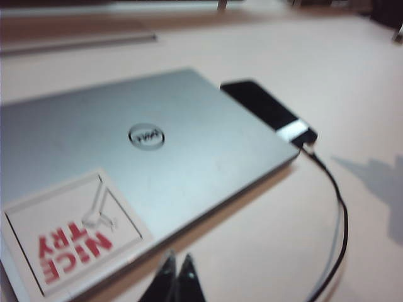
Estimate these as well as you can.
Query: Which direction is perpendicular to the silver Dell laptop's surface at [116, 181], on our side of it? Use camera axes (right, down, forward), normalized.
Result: (0.22, -0.72, -0.66)
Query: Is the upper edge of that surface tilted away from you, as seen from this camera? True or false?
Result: True
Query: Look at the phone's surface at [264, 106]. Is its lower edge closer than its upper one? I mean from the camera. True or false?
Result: True
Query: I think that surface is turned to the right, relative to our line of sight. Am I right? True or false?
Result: True
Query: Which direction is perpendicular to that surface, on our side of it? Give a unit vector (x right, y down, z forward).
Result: (0.21, -0.72, -0.66)
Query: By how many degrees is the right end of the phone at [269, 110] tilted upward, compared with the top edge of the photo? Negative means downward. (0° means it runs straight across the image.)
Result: -38
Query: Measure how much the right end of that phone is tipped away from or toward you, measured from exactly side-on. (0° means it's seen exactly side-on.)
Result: 25 deg toward
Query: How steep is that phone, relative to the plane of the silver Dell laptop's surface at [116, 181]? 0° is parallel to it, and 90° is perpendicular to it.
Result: 1 deg
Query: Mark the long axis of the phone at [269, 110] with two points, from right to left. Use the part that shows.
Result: [312, 144] and [227, 76]
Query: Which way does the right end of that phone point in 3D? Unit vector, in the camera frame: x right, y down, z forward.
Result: (0.61, 0.64, -0.48)
